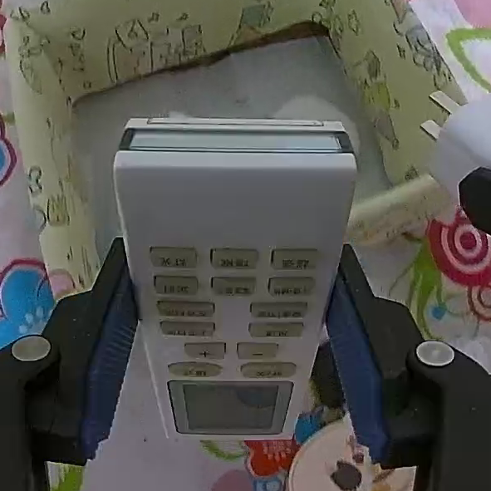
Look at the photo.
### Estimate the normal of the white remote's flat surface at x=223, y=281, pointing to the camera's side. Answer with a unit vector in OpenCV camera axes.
[0.02, 0.68, -0.73]

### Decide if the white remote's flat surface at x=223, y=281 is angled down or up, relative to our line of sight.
Down

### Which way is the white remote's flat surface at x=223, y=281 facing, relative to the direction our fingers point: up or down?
Down

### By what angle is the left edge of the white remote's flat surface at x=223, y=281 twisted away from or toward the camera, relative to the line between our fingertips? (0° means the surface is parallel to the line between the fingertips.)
1 degree away

